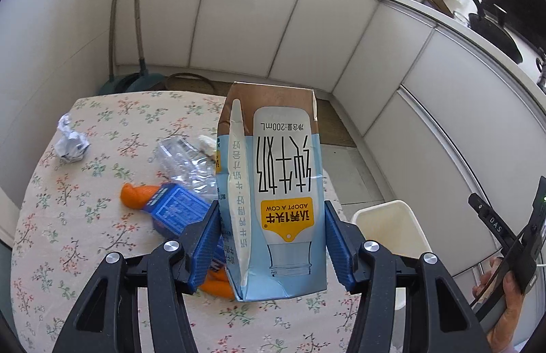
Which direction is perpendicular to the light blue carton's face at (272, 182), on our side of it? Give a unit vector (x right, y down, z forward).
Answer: x=0.07, y=-0.07, z=-1.00
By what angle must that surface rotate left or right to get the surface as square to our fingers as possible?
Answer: Turn it 3° left.
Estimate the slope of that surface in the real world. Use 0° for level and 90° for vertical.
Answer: 33°.
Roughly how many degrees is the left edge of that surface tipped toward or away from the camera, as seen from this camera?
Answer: 4° toward the camera.
